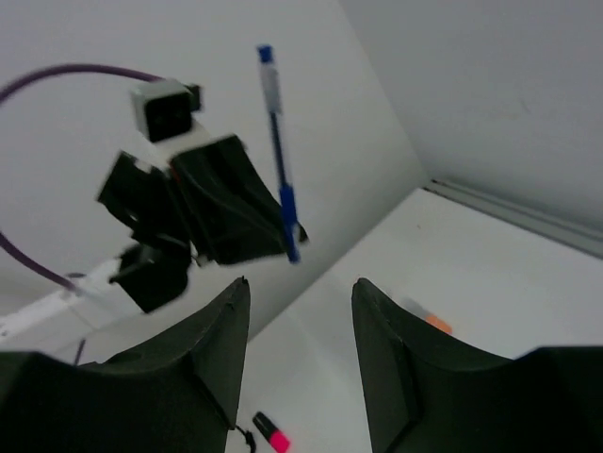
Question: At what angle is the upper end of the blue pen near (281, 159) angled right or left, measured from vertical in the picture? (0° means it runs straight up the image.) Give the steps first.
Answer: Ends: upper (265, 45); lower (295, 262)
Result: 8 degrees left

